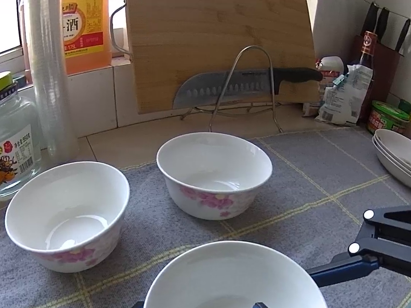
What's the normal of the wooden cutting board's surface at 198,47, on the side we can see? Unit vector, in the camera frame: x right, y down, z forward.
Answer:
[0.49, 0.09, -0.87]
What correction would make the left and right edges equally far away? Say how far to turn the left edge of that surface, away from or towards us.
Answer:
turn it 29° away from us
